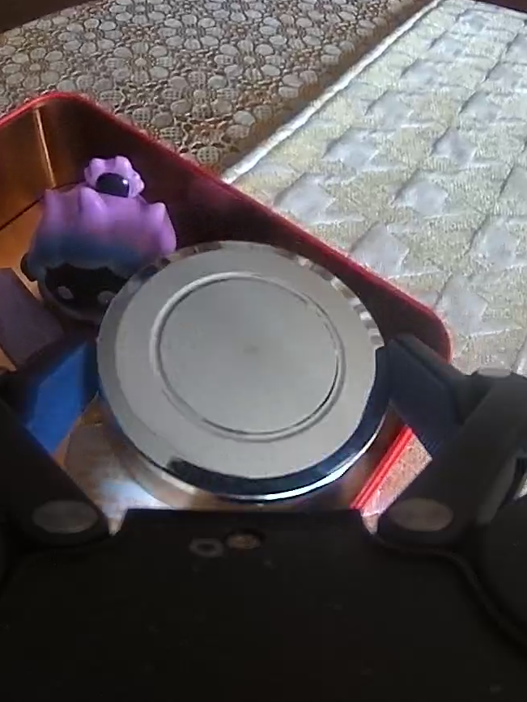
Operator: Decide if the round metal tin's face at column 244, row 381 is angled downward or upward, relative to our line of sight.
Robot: Up.
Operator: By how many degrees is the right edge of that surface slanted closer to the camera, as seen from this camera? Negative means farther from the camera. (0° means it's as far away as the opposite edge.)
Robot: -6
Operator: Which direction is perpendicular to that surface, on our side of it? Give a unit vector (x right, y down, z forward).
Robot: [0.12, -0.43, -0.89]
